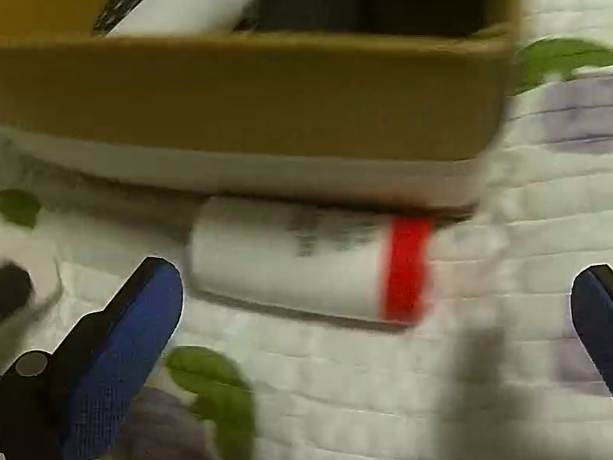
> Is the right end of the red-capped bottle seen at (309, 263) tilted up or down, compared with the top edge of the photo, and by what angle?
Down by 7°.
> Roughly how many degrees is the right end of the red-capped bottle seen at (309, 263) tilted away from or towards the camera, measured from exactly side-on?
Towards by 17°.
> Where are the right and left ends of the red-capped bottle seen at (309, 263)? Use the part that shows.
(431, 274) and (187, 244)
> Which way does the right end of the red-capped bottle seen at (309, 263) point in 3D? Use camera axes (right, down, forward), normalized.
(0.95, 0.10, -0.29)
